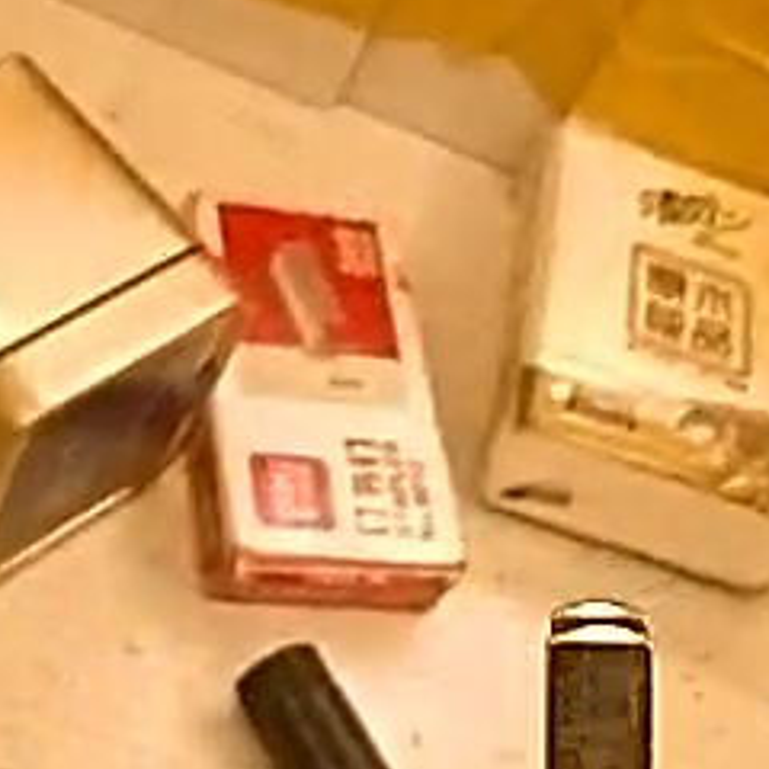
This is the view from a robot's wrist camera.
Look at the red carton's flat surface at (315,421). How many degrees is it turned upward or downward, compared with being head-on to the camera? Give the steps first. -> Normal (right, down, forward): (0.37, -0.57, -0.73)
Result: Up by 36°
